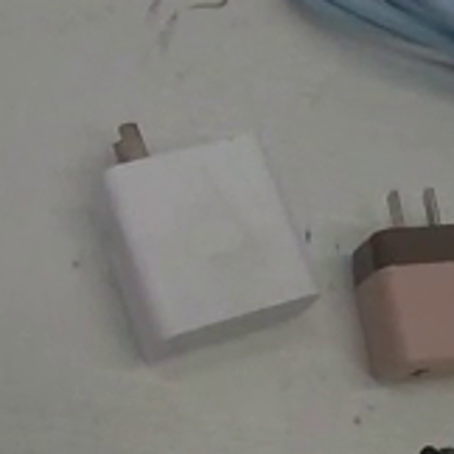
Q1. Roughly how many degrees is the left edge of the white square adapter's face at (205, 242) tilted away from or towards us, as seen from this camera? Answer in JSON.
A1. {"direction": "towards", "degrees": 14}

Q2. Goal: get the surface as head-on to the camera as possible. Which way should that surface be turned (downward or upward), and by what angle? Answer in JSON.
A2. {"turn": "down", "degrees": 21}

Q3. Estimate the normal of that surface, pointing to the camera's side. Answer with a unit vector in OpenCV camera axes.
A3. x=0.24, y=-0.36, z=-0.90

